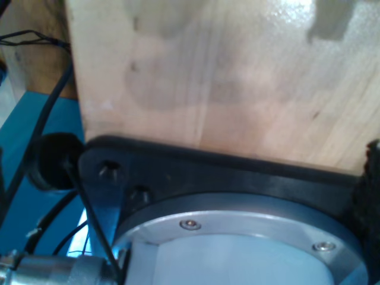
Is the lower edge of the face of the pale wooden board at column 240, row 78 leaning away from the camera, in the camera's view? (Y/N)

Y

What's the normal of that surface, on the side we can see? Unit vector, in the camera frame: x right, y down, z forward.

(-0.10, 0.71, -0.70)

